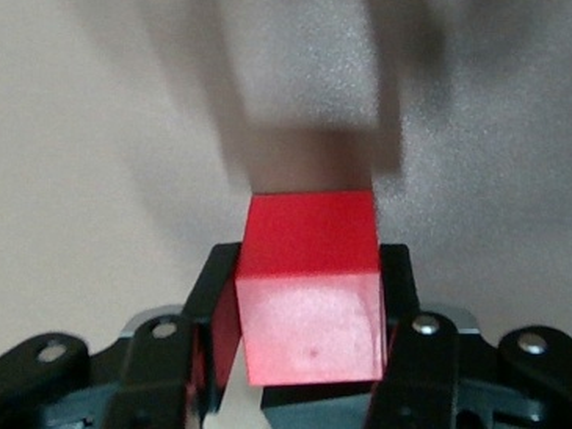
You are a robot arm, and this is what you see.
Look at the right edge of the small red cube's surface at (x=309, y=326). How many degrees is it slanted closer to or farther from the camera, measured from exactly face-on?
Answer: 7° closer
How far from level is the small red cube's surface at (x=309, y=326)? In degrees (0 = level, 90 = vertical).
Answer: 16°
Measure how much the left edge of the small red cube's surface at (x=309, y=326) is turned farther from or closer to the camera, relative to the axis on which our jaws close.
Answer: 3° farther
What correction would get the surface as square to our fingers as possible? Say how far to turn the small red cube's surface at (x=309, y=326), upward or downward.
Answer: Turn it 6° up
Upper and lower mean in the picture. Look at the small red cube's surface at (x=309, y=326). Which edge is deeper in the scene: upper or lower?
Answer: Lower
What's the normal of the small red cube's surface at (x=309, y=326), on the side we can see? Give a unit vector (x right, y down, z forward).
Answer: x=-0.13, y=0.46, z=-0.88
